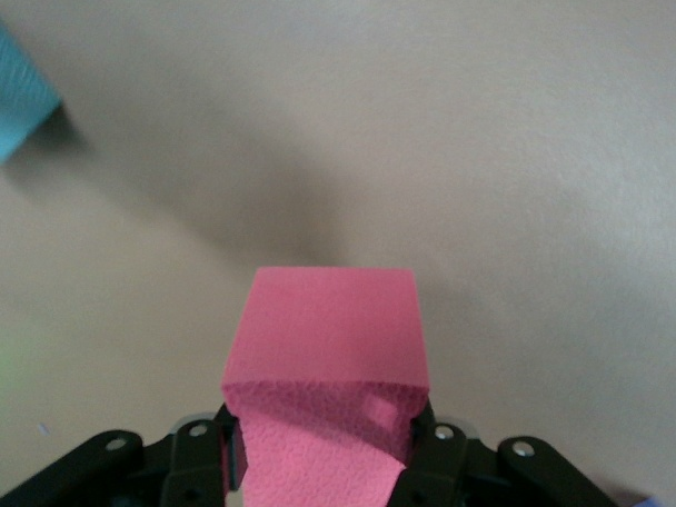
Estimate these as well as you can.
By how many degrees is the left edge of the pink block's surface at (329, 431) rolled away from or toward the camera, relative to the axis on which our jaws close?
0 degrees

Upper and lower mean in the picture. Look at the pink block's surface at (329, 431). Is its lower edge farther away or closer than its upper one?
Farther away

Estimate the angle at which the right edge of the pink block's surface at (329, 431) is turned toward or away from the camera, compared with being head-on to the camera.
Toward by 4 degrees

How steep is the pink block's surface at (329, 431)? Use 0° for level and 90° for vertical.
9 degrees

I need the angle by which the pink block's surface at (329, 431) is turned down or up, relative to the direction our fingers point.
Down by 22 degrees

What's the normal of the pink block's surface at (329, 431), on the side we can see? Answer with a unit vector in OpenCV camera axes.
(-0.04, 0.46, -0.88)

